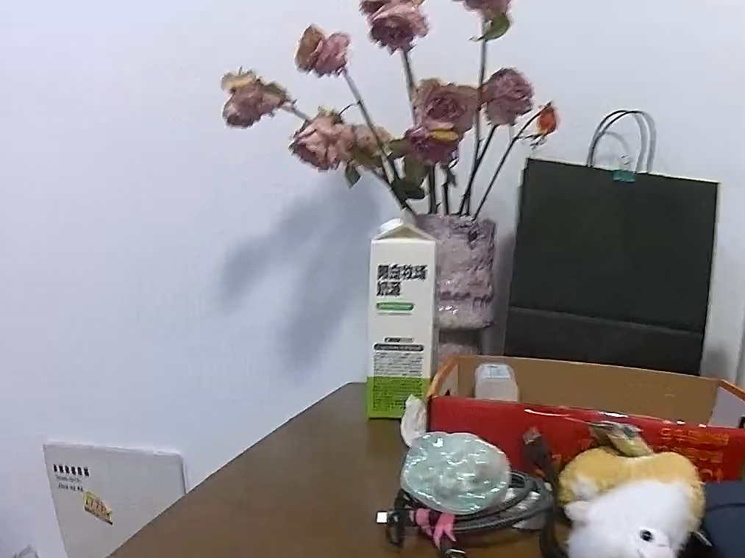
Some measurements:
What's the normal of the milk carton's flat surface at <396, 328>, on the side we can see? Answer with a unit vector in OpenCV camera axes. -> x=-0.21, y=0.01, z=-0.98
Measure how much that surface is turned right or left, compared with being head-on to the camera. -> left by 10°
